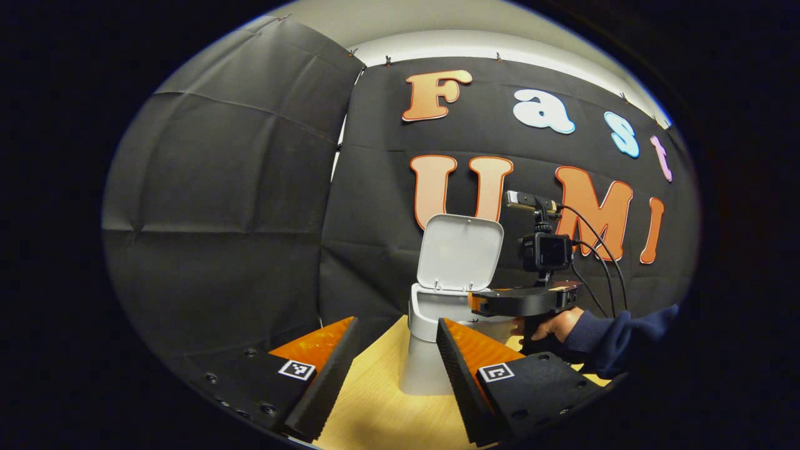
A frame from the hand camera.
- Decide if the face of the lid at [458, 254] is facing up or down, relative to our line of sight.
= Down
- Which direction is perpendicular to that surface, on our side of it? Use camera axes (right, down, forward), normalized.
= x=0.00, y=0.13, z=-0.99
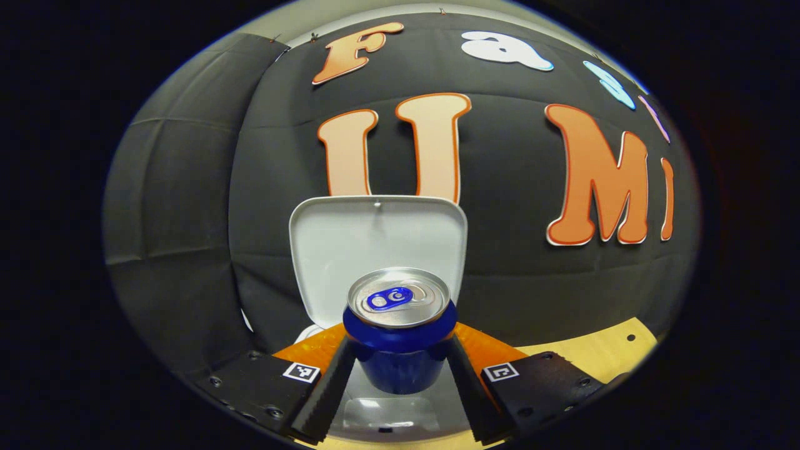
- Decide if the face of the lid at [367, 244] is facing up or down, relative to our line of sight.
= Down
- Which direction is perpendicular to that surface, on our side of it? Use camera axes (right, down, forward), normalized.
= x=0.12, y=0.18, z=-0.98
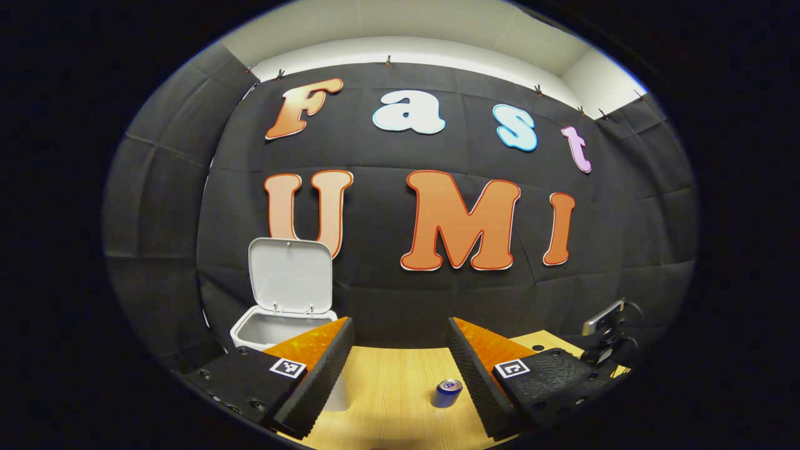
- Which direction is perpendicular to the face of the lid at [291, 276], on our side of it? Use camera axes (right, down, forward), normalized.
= x=0.40, y=0.05, z=-0.91
